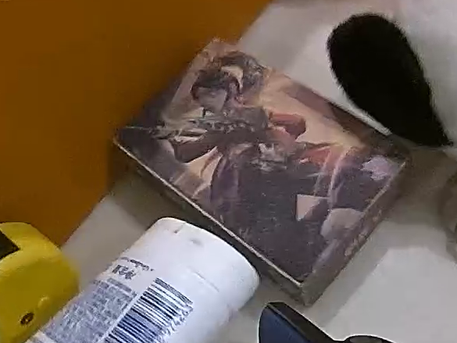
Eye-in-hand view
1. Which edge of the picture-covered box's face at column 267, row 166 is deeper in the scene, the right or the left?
Left
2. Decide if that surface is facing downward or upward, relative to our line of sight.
Up
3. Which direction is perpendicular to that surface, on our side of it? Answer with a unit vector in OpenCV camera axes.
[-0.18, -0.49, -0.85]
